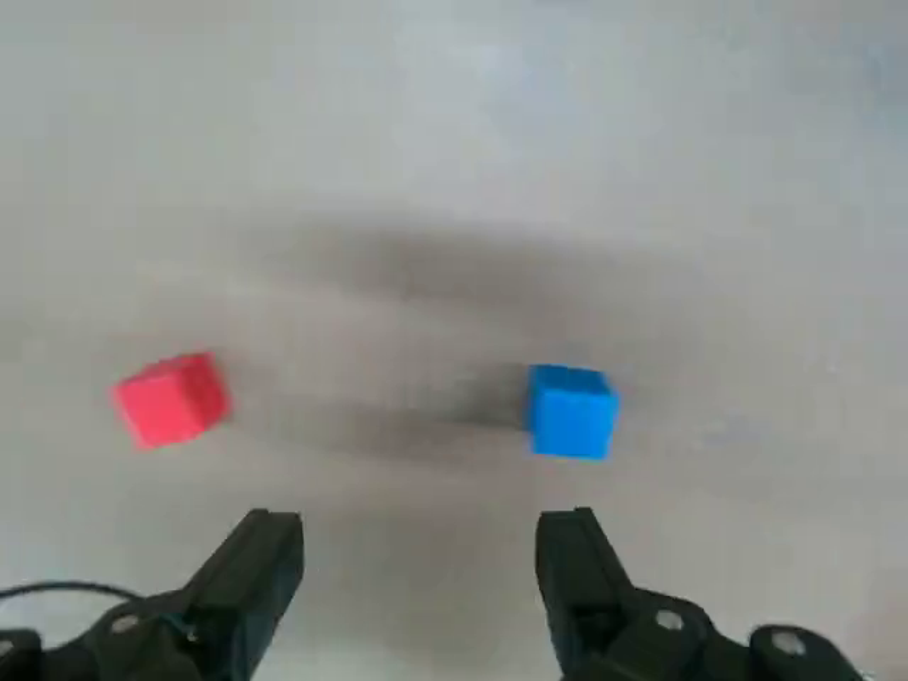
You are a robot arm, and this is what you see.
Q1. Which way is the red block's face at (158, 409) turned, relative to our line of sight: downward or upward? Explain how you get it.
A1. Normal (right, down, forward): (-0.02, 0.30, -0.95)
Result: Downward

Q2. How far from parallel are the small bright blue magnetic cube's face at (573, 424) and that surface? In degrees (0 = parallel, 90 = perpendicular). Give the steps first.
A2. Normal (right, down, forward): (-0.06, 0.31, -0.95)
Other normal: (-0.02, 0.30, -0.95)
Result: 3°

